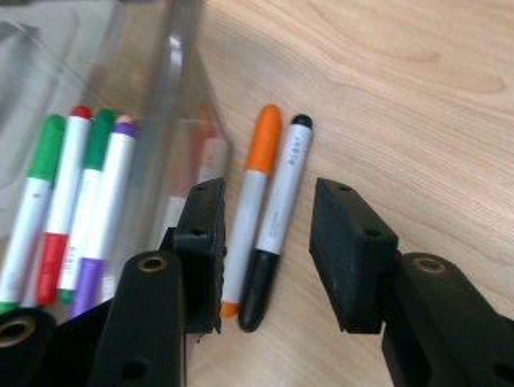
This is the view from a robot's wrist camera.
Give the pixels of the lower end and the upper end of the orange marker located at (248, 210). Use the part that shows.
(223, 316) and (273, 105)
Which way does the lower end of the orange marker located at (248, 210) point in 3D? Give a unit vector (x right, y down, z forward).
x=-0.23, y=0.95, z=-0.20
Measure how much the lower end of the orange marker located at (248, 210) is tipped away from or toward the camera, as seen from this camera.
toward by 9°
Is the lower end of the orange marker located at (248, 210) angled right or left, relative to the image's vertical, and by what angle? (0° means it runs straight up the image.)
left by 13°
